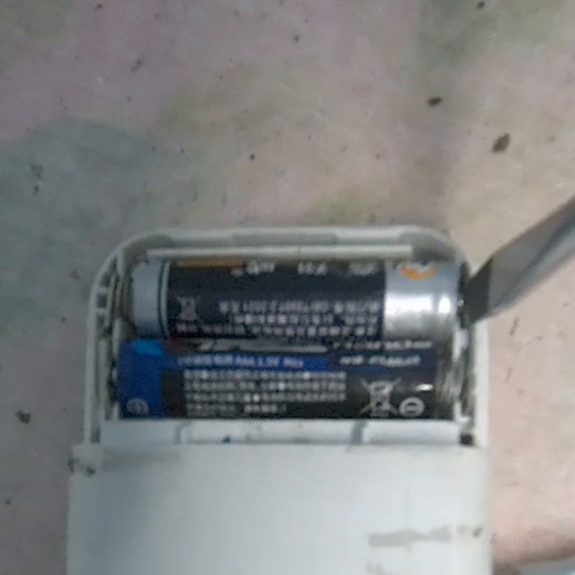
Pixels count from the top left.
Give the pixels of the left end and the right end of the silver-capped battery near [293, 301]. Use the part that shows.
[128, 298] and [459, 304]
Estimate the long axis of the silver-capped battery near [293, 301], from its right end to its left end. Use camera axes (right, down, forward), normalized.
x=-1.00, y=-0.02, z=0.07
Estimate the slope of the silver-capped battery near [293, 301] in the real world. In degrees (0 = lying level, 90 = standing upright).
4 degrees.
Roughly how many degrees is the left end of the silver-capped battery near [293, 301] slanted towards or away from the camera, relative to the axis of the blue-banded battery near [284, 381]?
2 degrees away from the camera.
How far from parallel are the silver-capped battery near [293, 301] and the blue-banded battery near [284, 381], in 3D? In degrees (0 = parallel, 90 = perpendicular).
2 degrees.
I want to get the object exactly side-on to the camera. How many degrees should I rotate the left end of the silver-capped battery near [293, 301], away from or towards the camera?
Turn it 4 degrees towards the camera.
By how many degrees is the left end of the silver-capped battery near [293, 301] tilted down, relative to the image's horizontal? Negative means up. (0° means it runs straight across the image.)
-1
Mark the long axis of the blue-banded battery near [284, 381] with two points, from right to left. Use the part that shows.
[455, 385] and [115, 378]
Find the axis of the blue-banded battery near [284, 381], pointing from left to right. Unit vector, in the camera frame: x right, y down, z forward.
x=1.00, y=0.01, z=-0.04
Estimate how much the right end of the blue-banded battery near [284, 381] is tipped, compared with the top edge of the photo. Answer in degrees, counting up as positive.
-1
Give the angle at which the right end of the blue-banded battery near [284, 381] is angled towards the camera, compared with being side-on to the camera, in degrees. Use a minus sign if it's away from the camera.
2
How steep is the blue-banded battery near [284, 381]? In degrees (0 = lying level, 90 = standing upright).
6 degrees.
